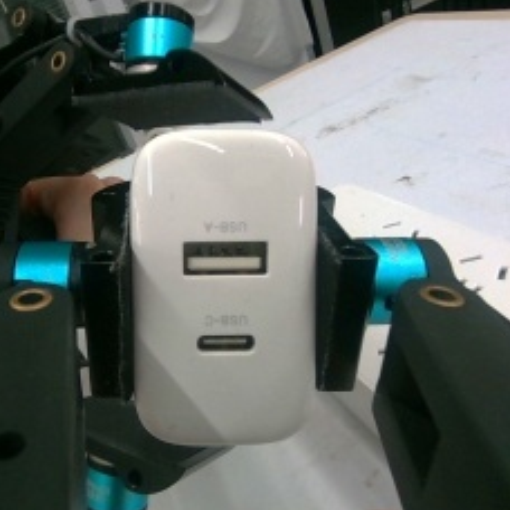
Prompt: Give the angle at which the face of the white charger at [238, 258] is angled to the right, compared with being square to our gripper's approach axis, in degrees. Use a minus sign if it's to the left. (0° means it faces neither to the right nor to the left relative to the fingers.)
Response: -3

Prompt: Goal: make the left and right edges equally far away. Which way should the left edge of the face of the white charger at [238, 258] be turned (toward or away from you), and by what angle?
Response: turn it 6° away from me

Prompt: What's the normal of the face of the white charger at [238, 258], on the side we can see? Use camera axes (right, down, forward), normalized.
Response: [0.13, 0.10, -0.99]

